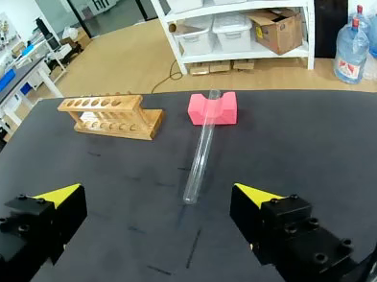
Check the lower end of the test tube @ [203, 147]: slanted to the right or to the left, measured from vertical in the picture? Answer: left
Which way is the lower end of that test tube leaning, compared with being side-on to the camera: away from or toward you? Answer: toward
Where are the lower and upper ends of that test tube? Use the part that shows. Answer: [189, 204] and [214, 89]
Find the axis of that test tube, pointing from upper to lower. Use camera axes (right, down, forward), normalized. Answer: x=-0.22, y=0.91, z=-0.36
